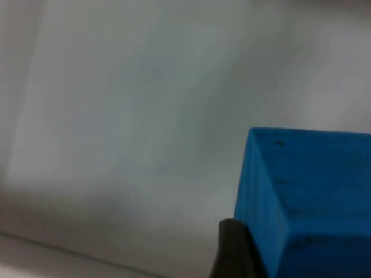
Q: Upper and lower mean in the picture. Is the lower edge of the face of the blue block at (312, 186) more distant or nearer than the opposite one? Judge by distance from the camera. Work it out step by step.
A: Normal (right, down, forward): (0.02, -0.88, -0.48)
Result: Nearer
